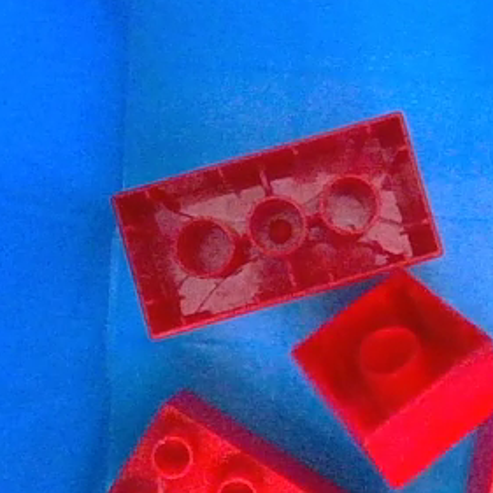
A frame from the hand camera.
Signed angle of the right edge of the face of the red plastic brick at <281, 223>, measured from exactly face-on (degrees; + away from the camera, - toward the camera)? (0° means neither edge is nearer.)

-4

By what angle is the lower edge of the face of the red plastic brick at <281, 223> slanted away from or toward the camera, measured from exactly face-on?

4 degrees toward the camera.

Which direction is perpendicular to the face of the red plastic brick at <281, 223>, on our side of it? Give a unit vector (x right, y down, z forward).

x=-0.12, y=-0.03, z=-0.99

